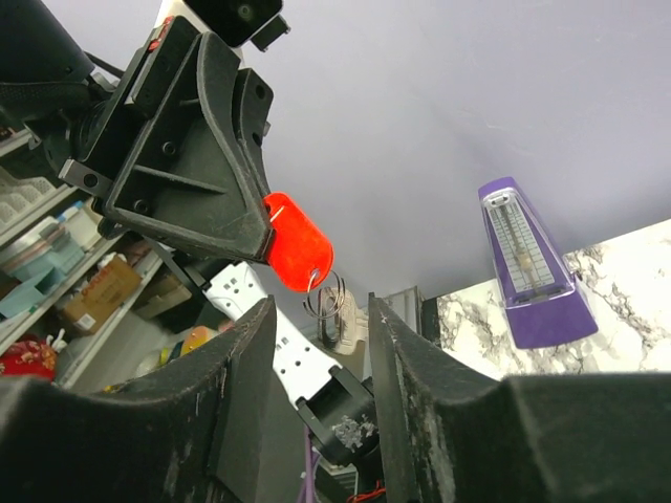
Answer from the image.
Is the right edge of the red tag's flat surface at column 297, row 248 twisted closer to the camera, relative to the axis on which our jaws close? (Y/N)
Y
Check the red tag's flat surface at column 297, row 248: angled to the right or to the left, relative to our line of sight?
Left
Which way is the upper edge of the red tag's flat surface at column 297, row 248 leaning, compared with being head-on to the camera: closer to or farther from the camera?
Farther
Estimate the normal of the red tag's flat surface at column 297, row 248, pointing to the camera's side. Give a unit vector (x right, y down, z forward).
(-0.50, -0.33, -0.80)
